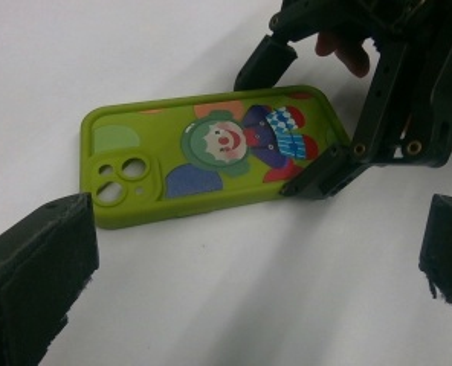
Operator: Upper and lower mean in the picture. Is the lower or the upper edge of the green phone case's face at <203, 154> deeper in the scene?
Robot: the upper edge
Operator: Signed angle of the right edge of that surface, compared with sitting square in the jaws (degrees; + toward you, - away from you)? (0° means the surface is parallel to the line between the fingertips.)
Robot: -4
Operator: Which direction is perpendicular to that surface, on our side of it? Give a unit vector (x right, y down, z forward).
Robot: (0.06, -0.55, -0.84)
